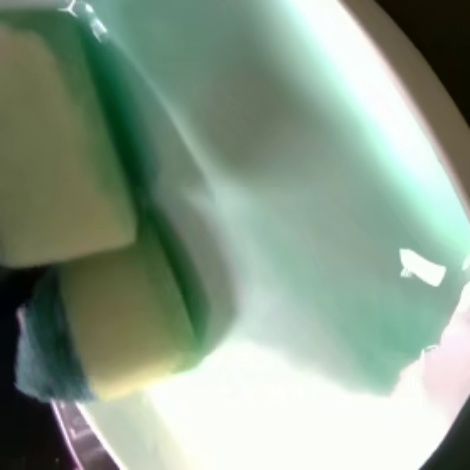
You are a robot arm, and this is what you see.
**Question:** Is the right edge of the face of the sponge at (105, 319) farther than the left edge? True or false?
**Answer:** false

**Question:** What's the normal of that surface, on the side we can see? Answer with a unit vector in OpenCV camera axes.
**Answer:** (-0.27, 0.06, -0.96)

